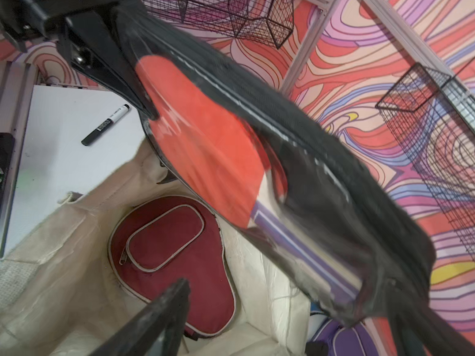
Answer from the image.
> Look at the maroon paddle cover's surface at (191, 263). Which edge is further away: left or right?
the right edge
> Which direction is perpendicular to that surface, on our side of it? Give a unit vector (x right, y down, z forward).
x=0.33, y=-0.43, z=-0.84
